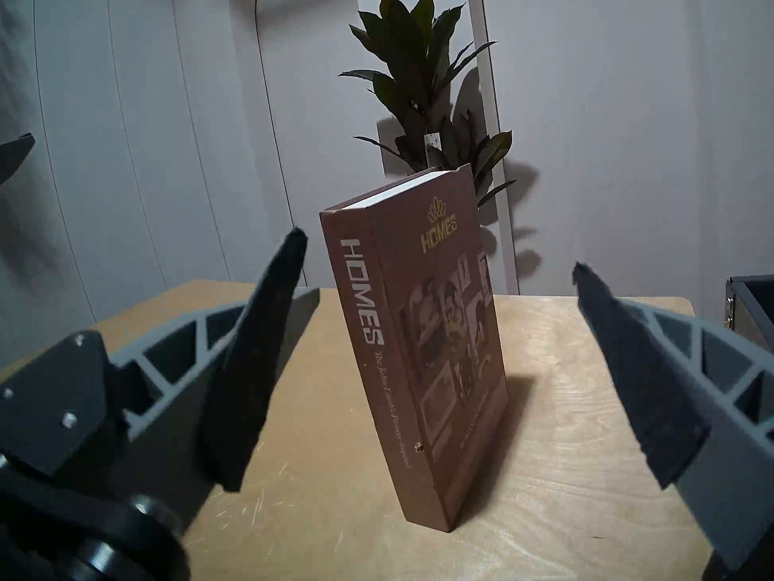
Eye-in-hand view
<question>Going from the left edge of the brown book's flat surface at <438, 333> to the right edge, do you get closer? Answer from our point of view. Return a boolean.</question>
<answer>false</answer>
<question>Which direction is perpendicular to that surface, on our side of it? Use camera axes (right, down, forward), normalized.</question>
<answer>x=0.82, y=0.03, z=-0.57</answer>
